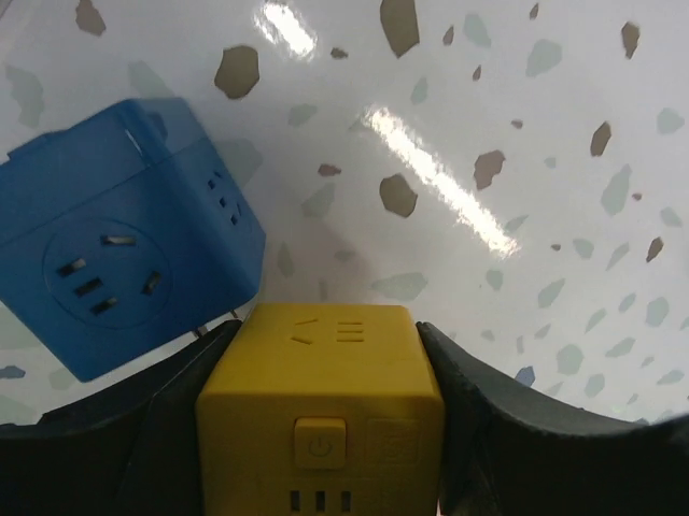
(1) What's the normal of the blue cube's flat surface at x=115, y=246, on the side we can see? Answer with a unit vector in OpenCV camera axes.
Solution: x=0.18, y=0.34, z=-0.92
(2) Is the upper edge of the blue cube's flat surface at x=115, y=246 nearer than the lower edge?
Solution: yes
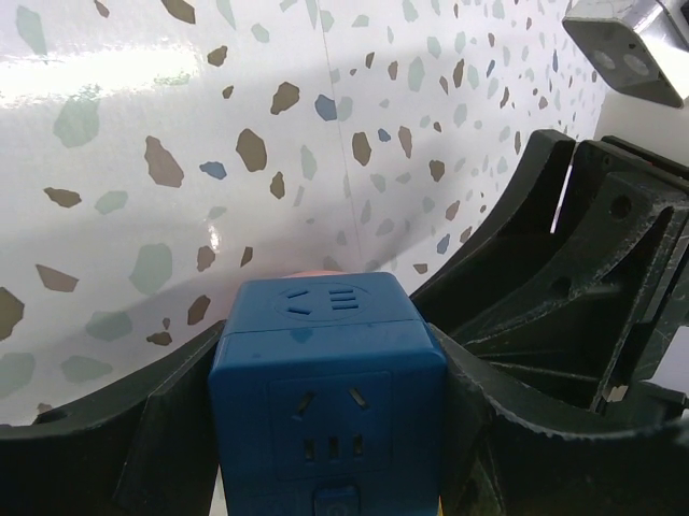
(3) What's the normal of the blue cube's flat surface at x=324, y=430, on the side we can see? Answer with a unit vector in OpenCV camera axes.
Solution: x=0.12, y=0.22, z=-0.97
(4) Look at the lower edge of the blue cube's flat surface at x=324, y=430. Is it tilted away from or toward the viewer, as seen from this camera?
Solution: away
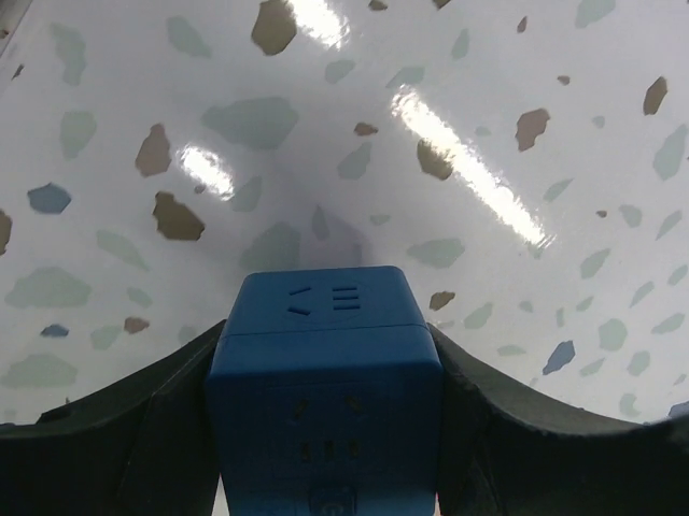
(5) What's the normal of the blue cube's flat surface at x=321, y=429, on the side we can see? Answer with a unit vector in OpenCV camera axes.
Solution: x=0.03, y=0.29, z=-0.96
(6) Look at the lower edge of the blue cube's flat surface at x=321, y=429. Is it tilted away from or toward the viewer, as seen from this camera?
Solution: away
